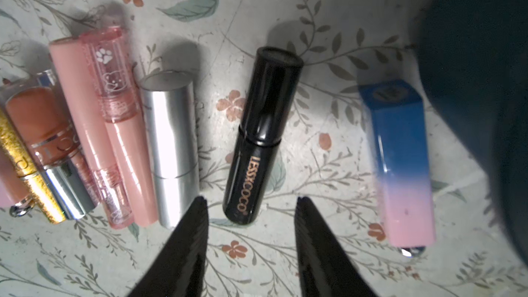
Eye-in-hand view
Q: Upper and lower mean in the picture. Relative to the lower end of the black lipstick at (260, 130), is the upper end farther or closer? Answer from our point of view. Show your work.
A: Ends: upper (283, 49); lower (234, 222)
Axis, lower to upper (right, down, forward): x=0.26, y=-0.78, z=-0.57
Result: Closer.
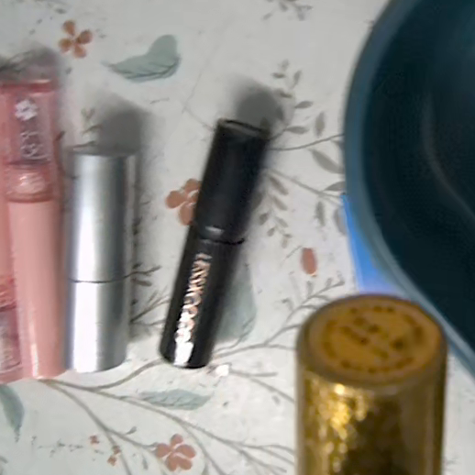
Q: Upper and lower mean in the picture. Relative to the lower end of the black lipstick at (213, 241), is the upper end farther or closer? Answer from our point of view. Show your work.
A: Ends: upper (246, 123); lower (179, 365)
Axis, lower to upper (right, down, forward): x=0.27, y=-0.92, z=-0.30
Result: Closer.
